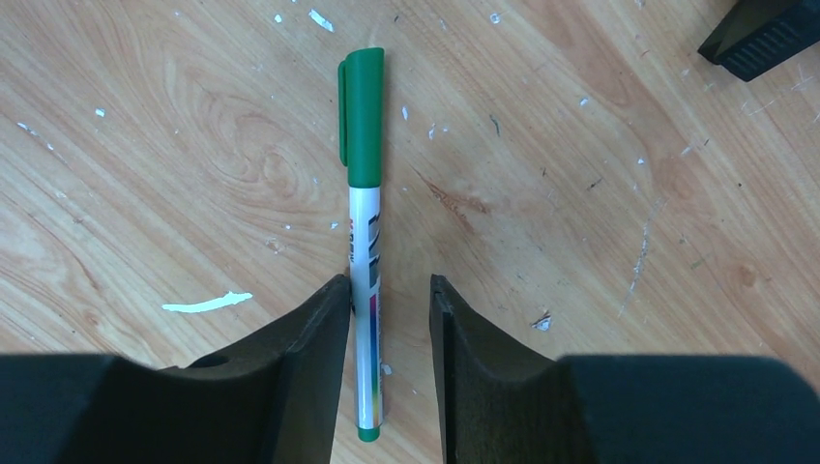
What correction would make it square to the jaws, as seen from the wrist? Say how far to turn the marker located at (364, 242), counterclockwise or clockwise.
0°.
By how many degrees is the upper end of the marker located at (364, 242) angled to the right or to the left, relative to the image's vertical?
2° left.
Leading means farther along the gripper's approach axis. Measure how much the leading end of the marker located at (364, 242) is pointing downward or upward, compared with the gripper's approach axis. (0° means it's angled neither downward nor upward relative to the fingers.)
56° up.
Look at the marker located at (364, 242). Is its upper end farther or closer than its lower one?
Closer.
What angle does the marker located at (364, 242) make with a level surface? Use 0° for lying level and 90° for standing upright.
0°.
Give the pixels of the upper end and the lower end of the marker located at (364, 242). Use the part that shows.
(359, 48) and (371, 441)
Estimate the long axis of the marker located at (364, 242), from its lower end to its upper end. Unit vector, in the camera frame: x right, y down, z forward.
(0.00, -0.96, -0.28)
